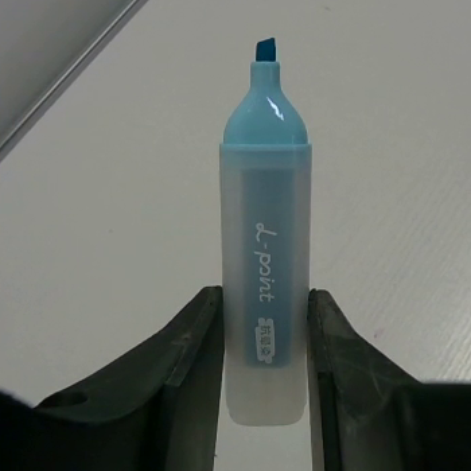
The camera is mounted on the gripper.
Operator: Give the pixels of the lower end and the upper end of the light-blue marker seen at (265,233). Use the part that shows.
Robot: (266,424) and (264,39)
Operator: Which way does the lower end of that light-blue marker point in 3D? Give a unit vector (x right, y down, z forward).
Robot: [0.02, 0.97, 0.25]
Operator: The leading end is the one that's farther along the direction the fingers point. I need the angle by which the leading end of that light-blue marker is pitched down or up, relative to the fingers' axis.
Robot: 55° up.
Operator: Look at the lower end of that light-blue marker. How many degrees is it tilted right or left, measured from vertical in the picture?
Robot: 0°.
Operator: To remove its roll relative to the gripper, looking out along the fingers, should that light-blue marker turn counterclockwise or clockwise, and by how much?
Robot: Turn it 1° counterclockwise.
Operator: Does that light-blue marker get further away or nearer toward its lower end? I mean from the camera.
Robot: Further away.
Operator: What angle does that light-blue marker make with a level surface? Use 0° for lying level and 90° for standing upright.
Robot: 39°.
